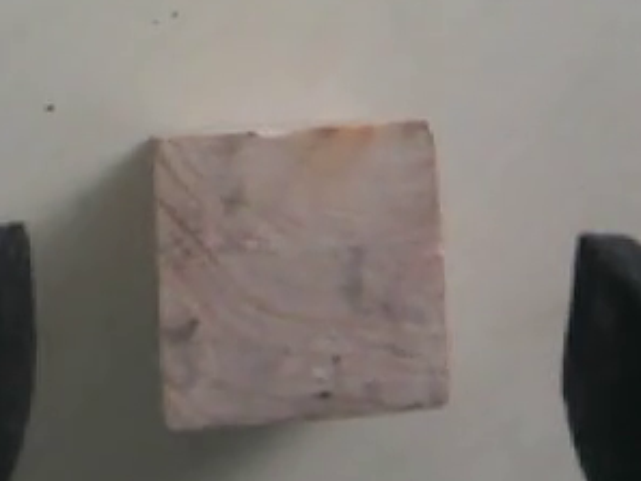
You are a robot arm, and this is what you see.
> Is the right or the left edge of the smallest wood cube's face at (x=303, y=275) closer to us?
the left edge
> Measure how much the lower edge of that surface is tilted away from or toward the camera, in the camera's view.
away from the camera by 7°
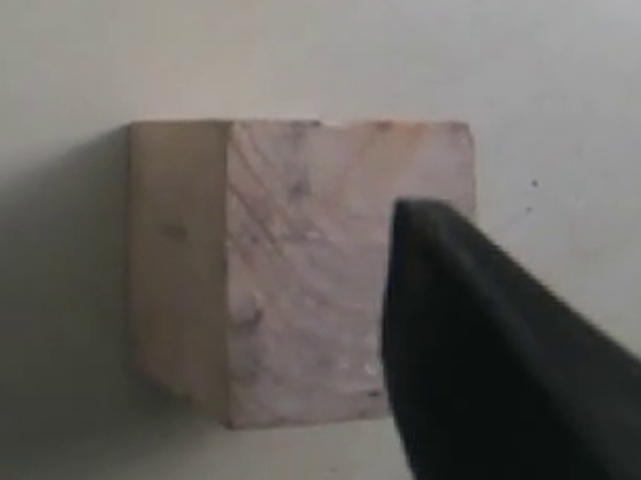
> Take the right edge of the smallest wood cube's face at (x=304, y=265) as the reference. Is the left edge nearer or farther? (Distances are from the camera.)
nearer
